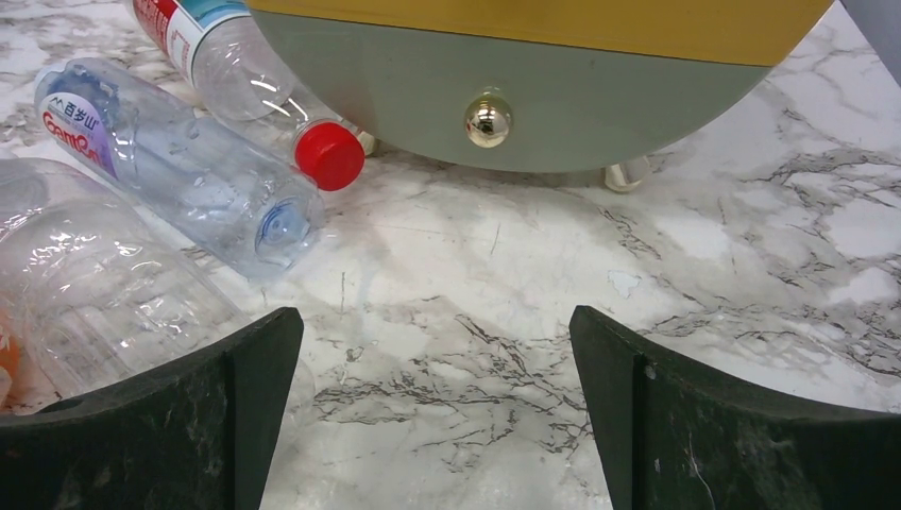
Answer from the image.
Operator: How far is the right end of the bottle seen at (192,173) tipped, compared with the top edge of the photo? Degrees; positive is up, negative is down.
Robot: -35
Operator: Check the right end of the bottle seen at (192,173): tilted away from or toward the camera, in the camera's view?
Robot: Toward the camera
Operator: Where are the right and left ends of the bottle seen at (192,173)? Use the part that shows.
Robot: (304,250) and (43,69)
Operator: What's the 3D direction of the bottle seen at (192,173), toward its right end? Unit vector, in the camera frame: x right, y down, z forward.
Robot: (0.83, 0.54, -0.15)
